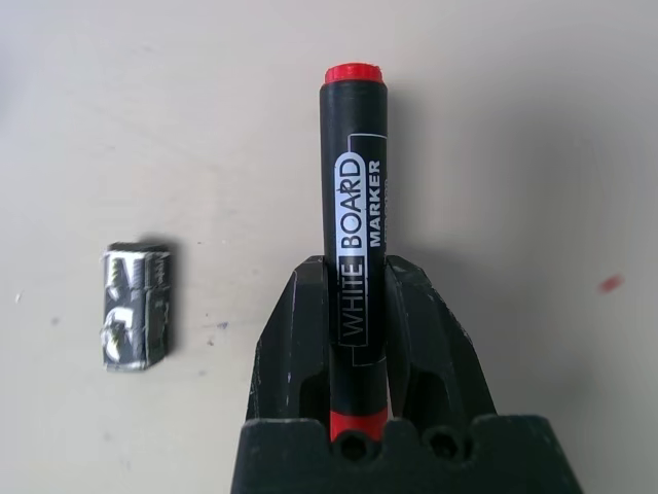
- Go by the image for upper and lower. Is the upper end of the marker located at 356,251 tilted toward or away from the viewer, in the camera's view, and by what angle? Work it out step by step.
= Ends: upper 353,63; lower 358,440
Axis, lower to upper (right, down, forward): (-0.02, -1.00, -0.09)
Result: toward by 7 deg
